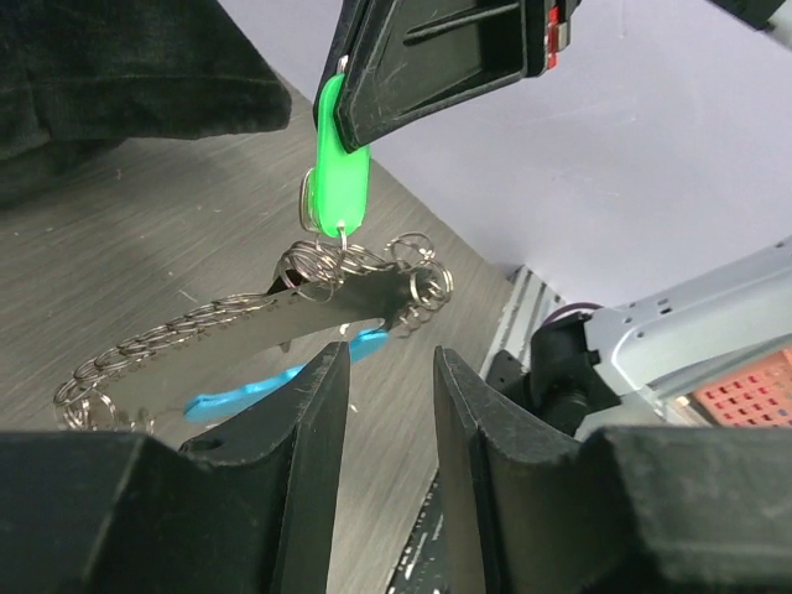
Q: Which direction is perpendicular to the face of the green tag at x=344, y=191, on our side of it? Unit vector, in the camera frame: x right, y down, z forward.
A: [0.70, 0.31, -0.65]
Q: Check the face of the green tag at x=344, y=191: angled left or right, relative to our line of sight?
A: right
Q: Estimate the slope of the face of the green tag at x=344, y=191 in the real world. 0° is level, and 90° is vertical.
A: 52°
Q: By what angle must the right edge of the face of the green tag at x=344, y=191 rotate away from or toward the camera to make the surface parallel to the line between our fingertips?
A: turn it 44° toward the camera
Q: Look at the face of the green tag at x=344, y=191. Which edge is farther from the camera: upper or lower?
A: the lower edge
